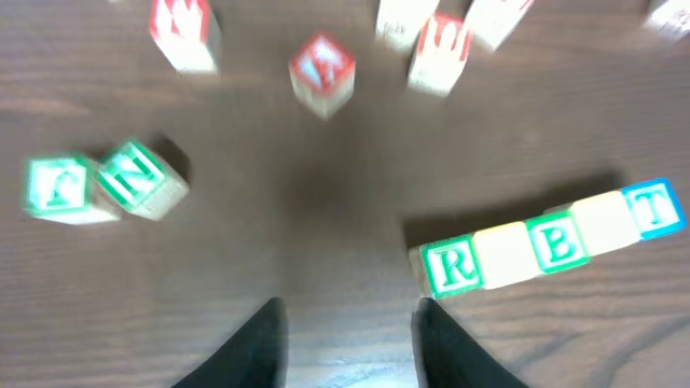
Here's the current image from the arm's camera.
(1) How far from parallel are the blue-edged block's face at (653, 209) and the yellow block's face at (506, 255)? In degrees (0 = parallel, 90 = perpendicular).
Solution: 1°
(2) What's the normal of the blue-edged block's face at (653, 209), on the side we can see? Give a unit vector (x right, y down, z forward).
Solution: [0.03, -0.22, -0.98]
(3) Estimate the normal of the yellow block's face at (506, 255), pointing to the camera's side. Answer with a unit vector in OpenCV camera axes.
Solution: [0.04, -0.22, -0.98]
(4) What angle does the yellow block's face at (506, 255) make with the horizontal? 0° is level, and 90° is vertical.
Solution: 0°
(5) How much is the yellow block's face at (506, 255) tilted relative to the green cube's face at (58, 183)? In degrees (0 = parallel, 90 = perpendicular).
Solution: 2°
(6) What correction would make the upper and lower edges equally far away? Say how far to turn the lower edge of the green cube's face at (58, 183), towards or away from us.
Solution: Turn it away from us by 14°
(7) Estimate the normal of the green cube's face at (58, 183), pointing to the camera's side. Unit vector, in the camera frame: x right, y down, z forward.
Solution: [0.05, -0.18, -0.98]
